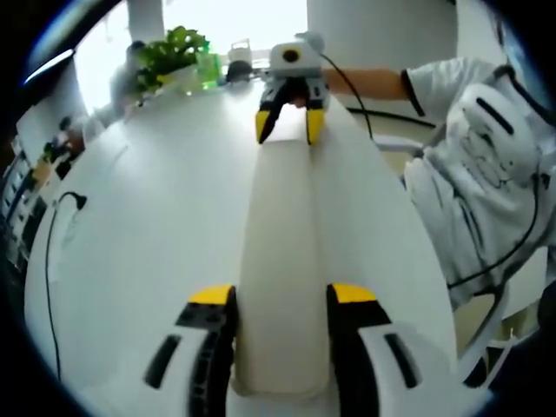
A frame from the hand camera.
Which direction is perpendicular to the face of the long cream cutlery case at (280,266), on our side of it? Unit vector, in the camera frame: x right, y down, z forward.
(-0.08, -0.64, -0.76)
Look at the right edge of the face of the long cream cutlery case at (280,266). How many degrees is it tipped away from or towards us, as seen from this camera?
4° towards us.
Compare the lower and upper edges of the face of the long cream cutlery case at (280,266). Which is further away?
The upper edge.
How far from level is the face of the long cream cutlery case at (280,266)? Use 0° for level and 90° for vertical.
2°.
